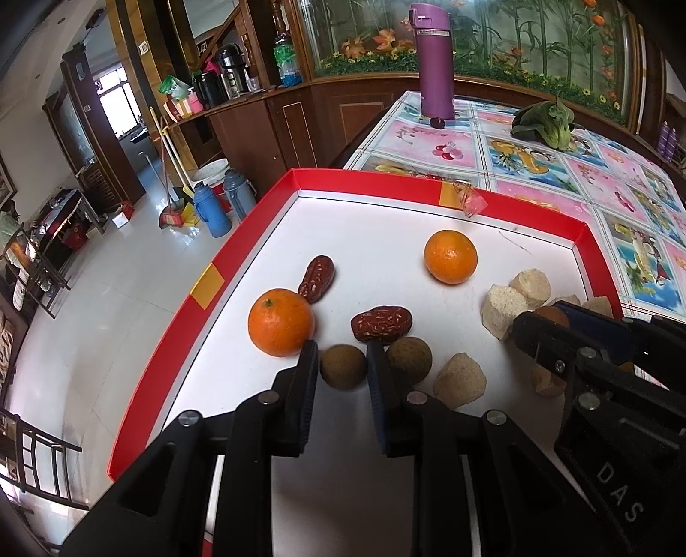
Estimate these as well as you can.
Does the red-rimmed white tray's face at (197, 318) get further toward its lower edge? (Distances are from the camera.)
yes
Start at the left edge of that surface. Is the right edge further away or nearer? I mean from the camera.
further away
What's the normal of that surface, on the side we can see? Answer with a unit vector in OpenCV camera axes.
[0.92, 0.10, -0.37]
